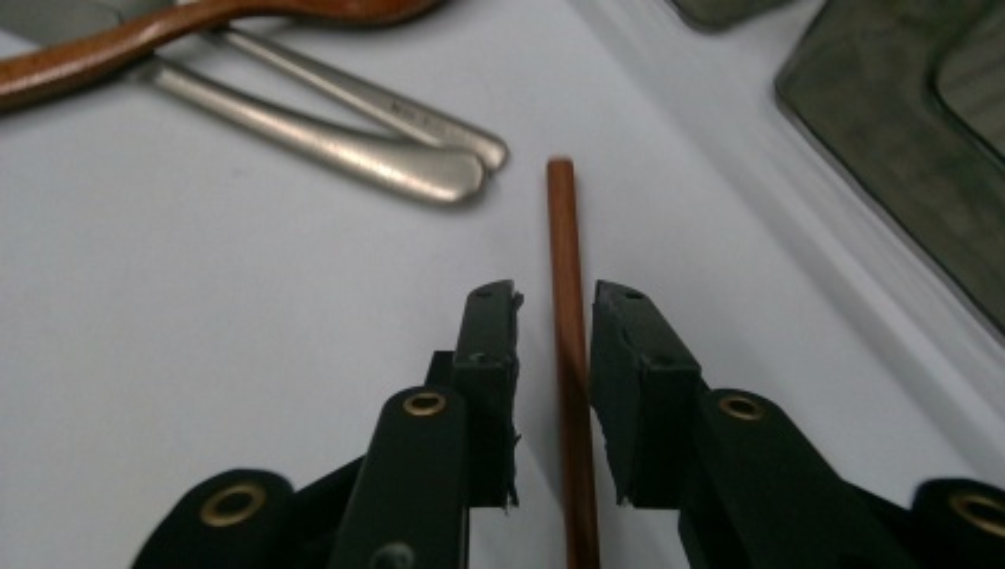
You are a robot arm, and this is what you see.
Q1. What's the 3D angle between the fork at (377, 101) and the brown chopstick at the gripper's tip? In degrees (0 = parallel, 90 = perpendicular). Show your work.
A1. Ends: left (224, 33); right (505, 159)
Axis, right to left (right, down, forward): [-0.88, -0.44, 0.17]
Other ends: upper (558, 157); lower (584, 567)
Other axis, lower to upper: [-0.01, -0.92, 0.40]
Result: 61°.

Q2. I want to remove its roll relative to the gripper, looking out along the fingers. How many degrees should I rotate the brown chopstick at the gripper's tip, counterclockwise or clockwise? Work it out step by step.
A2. Ends: upper (558, 157); lower (584, 567)
Axis, lower to upper (right, down, forward): [-0.01, -0.92, 0.40]
Fingers: [0.00, -0.31, 0.95]
Result: Turn it 1° clockwise.

